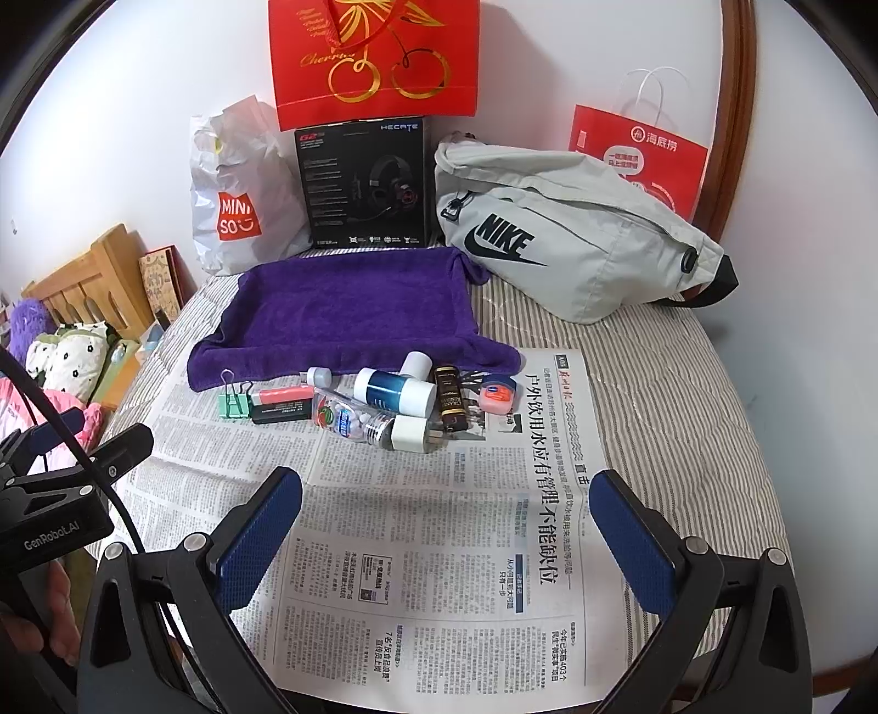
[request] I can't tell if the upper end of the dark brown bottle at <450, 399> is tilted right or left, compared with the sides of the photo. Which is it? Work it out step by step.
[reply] Ends: upper <445, 366>; lower <456, 433>
Result: Left.
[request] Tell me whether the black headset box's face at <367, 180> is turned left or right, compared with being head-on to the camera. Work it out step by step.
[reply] Normal (right, down, forward): x=-0.08, y=0.73, z=-0.68
Result: Left.
